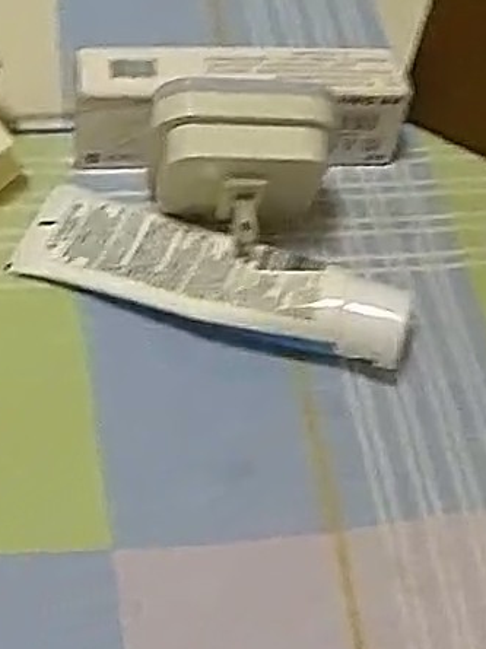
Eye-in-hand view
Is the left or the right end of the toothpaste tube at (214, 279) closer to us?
Right
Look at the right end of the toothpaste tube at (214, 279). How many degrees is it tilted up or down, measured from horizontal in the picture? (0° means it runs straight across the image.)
Down by 18 degrees
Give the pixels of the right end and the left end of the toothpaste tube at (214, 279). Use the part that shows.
(406, 342) and (22, 216)
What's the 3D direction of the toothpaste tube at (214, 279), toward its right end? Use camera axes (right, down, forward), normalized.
[0.91, 0.31, -0.29]
